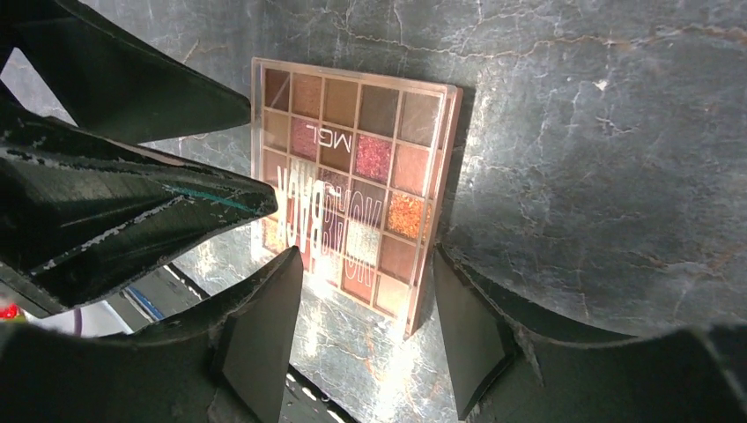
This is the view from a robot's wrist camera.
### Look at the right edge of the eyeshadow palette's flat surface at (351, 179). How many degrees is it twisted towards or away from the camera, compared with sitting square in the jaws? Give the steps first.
Normal (right, down, forward): [-0.57, 0.23, -0.79]
Line between the fingertips: [1.00, 0.00, 0.00]
Result: towards the camera by 35°

